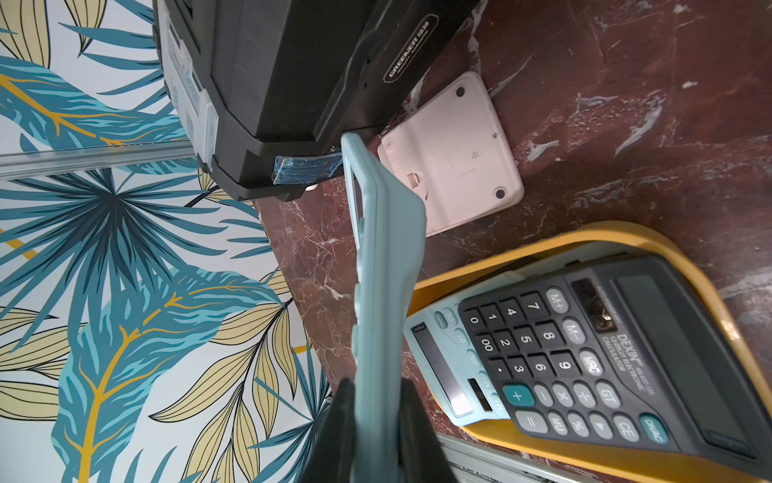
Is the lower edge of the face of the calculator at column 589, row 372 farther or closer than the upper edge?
Farther
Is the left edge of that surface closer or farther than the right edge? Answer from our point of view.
Farther
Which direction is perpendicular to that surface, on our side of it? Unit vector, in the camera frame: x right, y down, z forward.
x=-0.64, y=0.28, z=-0.71
